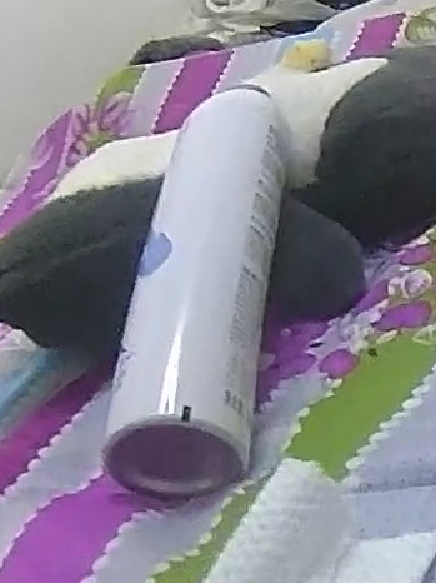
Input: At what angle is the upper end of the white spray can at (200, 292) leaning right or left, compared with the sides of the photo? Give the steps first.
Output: Ends: upper (251, 86); lower (169, 502)
Result: 11° right
